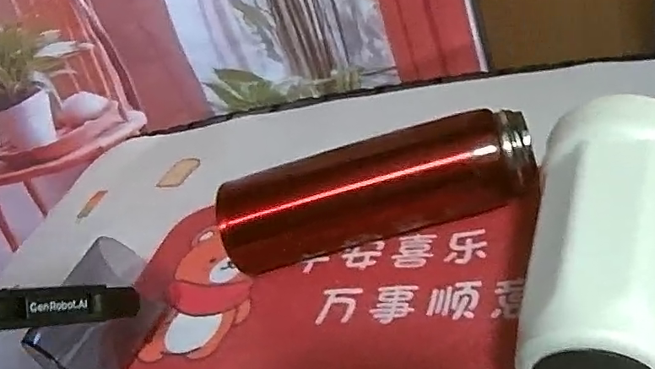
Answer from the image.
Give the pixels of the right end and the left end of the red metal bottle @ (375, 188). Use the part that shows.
(532, 144) and (220, 237)
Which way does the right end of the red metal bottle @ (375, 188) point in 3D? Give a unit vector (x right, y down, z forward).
[0.93, -0.28, -0.23]
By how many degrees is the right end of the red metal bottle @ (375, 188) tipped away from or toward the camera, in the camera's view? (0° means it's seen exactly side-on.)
10° toward the camera
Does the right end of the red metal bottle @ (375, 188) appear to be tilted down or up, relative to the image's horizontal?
Up
